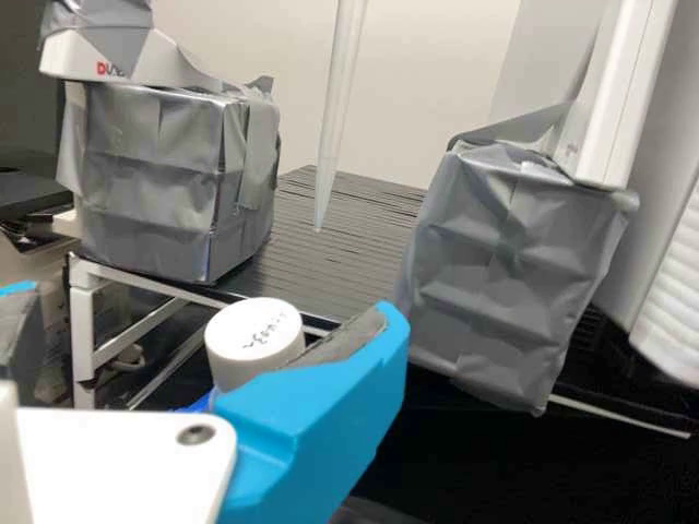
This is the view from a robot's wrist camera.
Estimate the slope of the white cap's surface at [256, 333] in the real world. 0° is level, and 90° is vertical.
78°.
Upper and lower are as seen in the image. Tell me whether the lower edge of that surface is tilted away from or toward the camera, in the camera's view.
Toward.
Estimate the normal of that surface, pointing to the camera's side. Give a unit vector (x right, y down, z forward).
(0.05, -0.84, -0.53)
